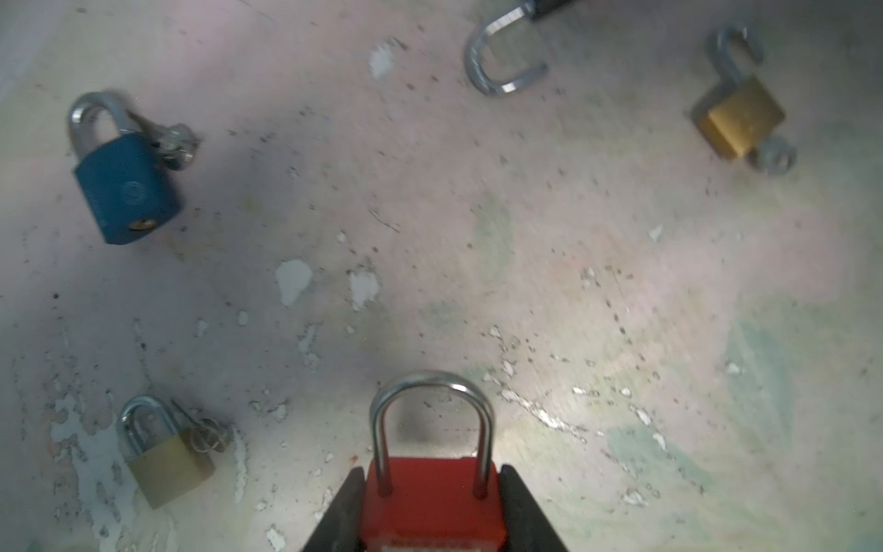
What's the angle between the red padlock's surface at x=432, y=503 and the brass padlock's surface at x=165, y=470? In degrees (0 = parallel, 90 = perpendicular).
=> 68 deg
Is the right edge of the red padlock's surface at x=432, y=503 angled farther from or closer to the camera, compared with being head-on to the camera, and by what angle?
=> Closer by 1 deg
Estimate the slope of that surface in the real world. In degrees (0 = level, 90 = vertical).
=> 69 deg
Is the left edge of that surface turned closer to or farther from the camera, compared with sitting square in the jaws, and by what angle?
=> Farther by 1 deg
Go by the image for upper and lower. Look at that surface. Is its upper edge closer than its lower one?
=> No
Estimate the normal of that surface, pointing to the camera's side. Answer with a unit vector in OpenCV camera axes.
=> (0.00, -0.93, -0.37)
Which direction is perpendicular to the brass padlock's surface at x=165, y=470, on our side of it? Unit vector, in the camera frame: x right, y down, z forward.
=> (-0.04, -0.01, -1.00)
